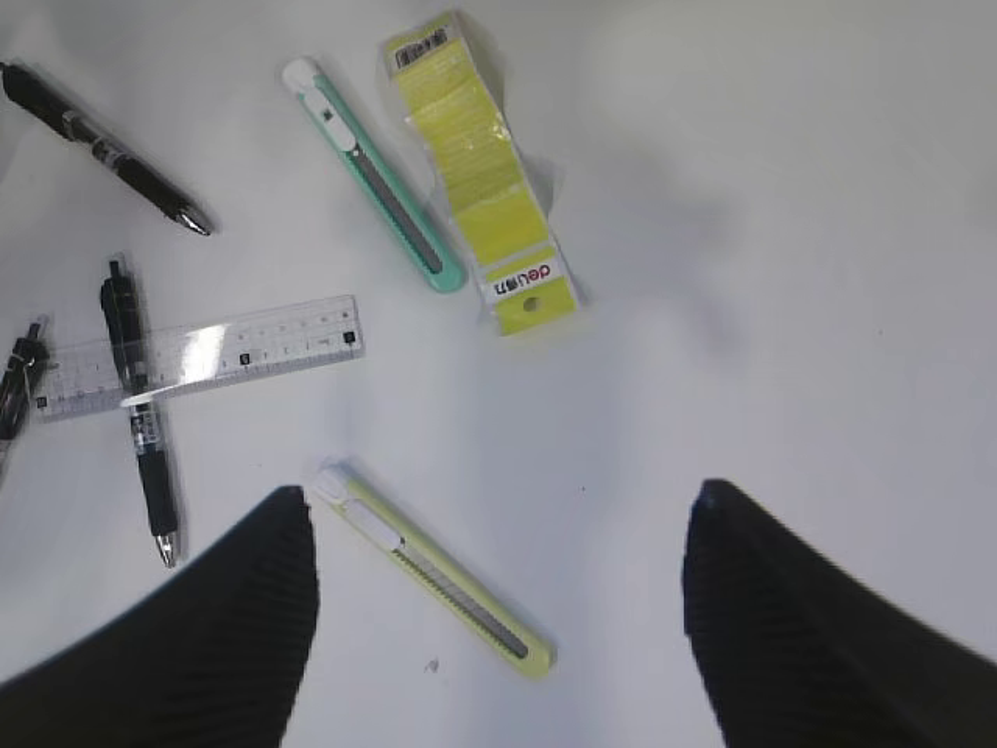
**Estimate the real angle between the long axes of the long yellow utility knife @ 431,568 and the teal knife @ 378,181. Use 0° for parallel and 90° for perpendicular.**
15°.

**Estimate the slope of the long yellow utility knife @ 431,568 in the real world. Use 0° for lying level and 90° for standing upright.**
3°.

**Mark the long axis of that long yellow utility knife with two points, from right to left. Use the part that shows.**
548,671 and 320,470

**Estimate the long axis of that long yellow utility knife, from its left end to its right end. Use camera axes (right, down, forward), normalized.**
x=0.77, y=0.63, z=-0.10

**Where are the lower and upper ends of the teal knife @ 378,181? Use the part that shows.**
456,289 and 292,61

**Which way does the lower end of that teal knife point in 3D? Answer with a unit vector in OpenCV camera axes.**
x=0.58, y=0.81, z=-0.05

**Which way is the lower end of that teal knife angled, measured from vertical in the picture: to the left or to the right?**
To the right.

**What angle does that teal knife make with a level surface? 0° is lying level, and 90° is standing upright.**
4°.

